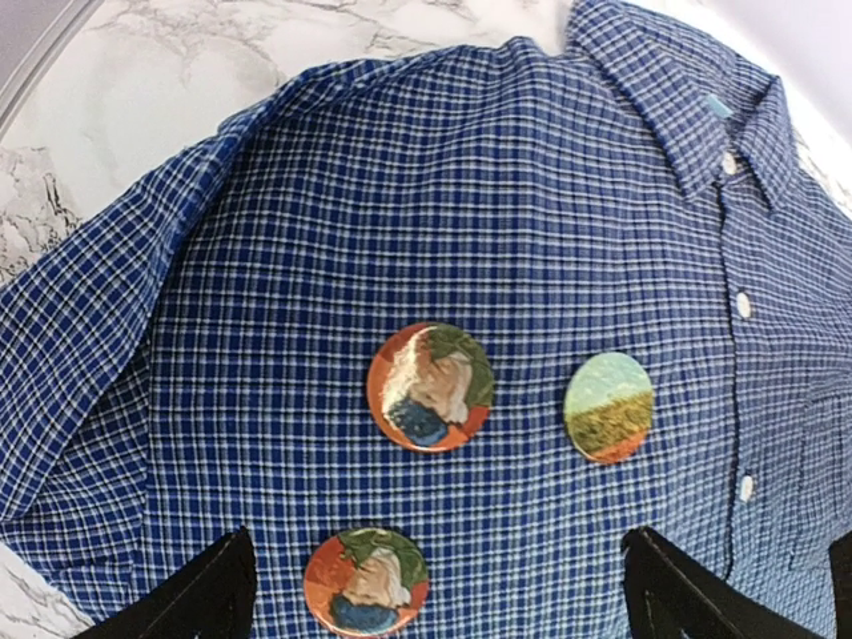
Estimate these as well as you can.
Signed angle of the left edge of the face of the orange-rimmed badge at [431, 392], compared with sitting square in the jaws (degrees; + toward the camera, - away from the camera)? 16
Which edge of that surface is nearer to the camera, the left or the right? Left.
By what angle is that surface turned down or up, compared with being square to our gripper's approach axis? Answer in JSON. {"direction": "up", "degrees": 30}
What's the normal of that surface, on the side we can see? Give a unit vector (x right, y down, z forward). [0.24, -0.12, -0.96]
